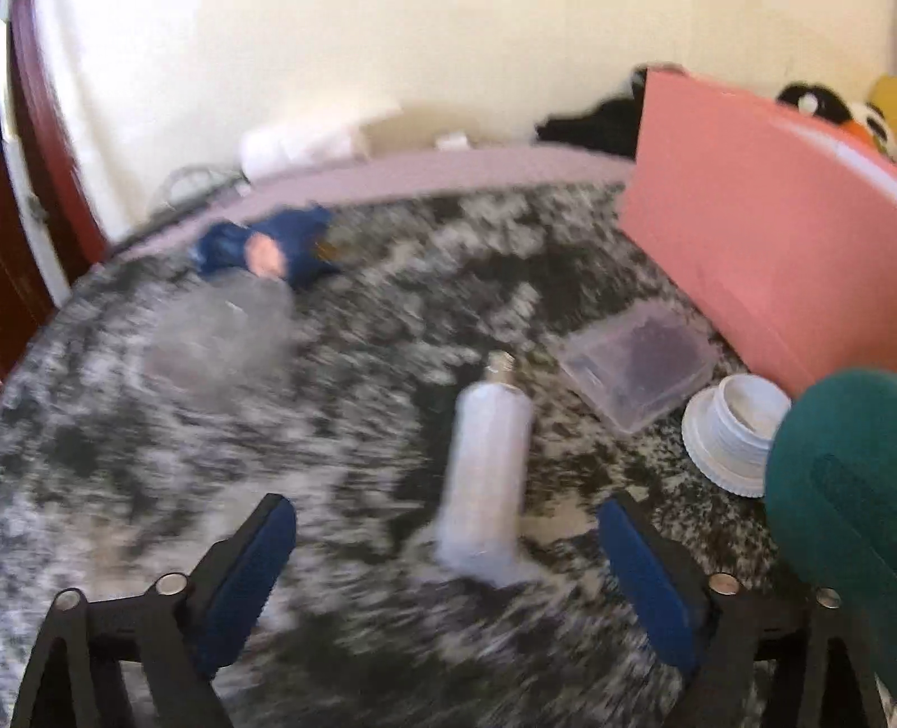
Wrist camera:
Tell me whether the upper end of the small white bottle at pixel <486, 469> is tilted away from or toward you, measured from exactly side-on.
Away from me
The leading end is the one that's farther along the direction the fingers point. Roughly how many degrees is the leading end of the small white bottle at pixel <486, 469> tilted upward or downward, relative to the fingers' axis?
38° upward
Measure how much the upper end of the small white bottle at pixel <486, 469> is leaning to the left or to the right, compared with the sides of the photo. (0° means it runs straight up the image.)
5° to the right
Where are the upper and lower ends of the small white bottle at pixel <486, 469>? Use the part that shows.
<495, 351> and <473, 586>
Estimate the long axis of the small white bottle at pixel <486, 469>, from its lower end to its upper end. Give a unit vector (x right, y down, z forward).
x=0.13, y=-0.77, z=0.62
